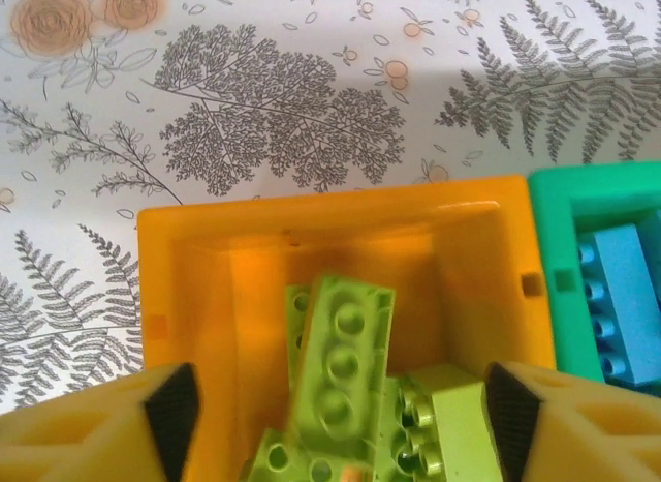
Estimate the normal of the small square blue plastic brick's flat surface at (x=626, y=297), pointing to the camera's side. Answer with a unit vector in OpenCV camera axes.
(-0.01, -0.11, -0.99)
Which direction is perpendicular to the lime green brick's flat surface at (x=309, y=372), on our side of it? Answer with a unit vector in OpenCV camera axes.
(0.03, -0.19, -0.98)
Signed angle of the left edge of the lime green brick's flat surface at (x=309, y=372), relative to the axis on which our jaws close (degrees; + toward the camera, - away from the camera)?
3
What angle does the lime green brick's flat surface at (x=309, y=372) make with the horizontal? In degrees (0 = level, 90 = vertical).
5 deg
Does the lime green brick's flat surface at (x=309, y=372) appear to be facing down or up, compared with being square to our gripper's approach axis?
up
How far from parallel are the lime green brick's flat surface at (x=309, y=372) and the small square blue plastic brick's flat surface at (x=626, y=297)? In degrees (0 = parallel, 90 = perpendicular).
5 deg
